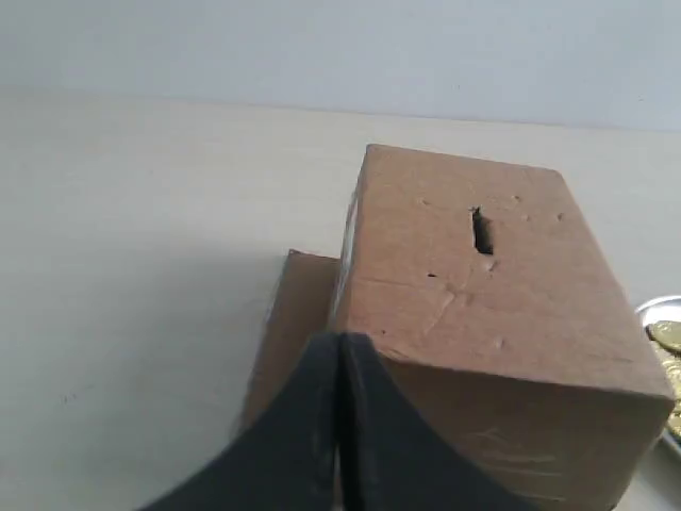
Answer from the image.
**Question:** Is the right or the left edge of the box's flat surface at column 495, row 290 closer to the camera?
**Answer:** the left edge

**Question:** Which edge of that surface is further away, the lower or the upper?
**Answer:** the upper edge

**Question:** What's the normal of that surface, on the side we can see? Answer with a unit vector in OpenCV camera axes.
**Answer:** (0.09, -0.78, -0.62)

